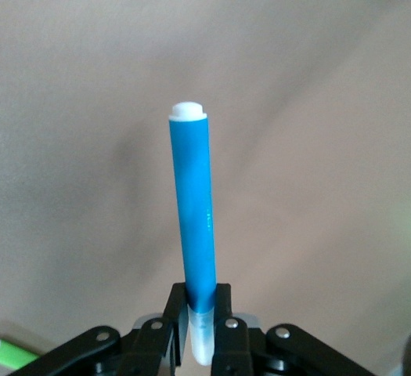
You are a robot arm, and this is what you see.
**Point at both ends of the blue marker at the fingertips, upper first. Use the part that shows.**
(188,102) and (204,365)

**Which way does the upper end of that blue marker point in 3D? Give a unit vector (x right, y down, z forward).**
x=-0.04, y=-0.92, z=-0.40

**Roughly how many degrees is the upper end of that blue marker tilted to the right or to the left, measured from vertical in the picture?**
to the left by 4°

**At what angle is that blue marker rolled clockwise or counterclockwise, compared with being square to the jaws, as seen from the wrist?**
counterclockwise by 1°

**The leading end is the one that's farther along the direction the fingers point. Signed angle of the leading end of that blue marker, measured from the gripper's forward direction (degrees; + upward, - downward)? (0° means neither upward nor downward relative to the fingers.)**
-73

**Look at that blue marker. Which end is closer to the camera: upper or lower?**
the upper end

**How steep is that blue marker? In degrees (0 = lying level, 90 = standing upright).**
7°

